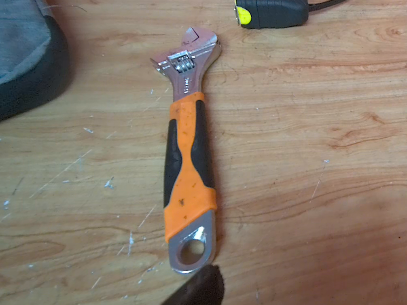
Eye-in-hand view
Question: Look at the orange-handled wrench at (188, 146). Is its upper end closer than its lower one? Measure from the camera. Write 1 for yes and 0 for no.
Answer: 0

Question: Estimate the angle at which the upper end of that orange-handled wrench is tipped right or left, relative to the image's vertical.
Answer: left by 2 deg

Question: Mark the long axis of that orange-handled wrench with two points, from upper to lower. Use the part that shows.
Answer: (184, 25) and (192, 272)

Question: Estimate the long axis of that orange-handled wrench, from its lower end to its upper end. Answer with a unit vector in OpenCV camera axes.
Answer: x=-0.07, y=-0.80, z=0.59

